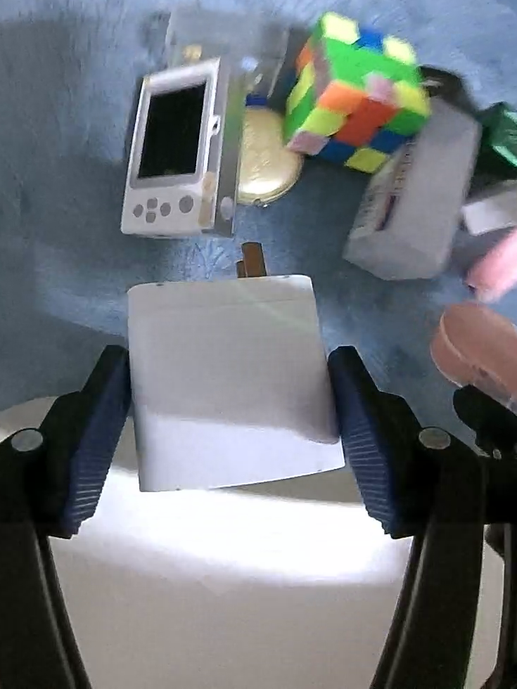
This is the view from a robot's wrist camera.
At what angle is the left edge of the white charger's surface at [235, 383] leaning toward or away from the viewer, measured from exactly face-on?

5 degrees toward

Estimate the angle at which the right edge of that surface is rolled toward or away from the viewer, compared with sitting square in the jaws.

3 degrees away

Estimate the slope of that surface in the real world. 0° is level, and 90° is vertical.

18 degrees

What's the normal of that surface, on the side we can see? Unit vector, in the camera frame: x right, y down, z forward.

(0.13, -0.19, -0.97)

